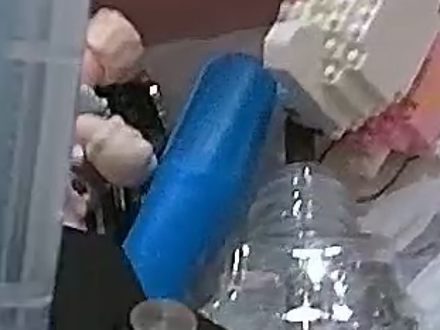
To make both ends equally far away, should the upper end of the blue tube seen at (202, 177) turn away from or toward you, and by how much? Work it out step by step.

Ends: upper (248, 55); lower (150, 297)
Axis, lower to upper (right, down, forward): (0.33, -0.86, 0.38)
Result: Turn it toward me by 22 degrees.

